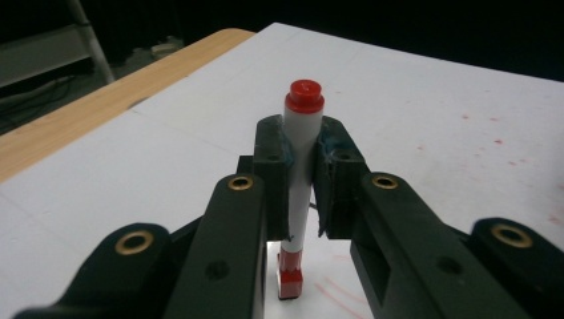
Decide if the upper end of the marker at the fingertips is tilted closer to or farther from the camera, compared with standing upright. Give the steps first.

Ends: upper (x=307, y=80); lower (x=289, y=299)
Axis, lower to upper (right, down, forward): [0.04, -0.88, -0.48]
Up: [0.01, -0.72, -0.69]
Result: farther

